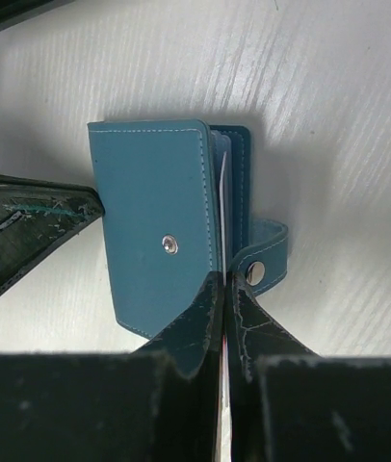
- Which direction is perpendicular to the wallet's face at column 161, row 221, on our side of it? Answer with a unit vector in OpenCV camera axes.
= (-0.62, 0.26, -0.74)
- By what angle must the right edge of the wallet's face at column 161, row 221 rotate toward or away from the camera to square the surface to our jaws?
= Turn it 34° away from the camera.
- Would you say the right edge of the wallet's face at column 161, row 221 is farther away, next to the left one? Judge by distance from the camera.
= No.
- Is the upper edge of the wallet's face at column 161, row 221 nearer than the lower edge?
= Yes.
